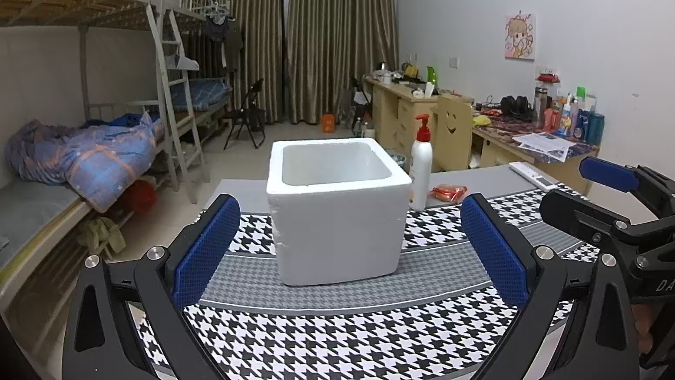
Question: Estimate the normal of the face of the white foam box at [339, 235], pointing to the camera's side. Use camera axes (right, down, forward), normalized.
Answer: x=0.18, y=0.48, z=-0.86

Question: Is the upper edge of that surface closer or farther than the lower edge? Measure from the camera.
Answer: closer

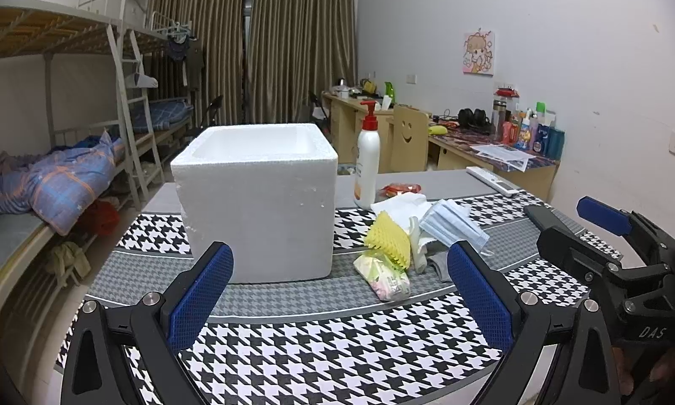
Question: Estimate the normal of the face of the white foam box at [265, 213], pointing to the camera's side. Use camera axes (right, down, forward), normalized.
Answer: x=0.25, y=0.47, z=-0.85

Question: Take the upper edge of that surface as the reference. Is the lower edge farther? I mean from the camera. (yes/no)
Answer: yes

